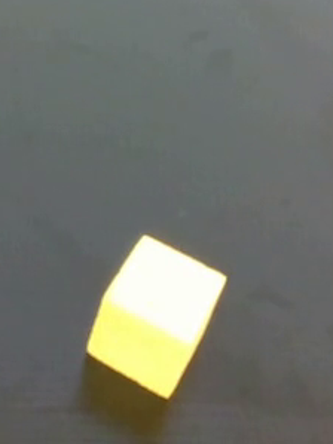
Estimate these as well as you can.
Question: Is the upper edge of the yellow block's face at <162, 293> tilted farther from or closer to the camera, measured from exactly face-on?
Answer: Farther.

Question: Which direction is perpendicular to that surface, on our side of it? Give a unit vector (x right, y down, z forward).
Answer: x=0.19, y=-0.65, z=-0.74

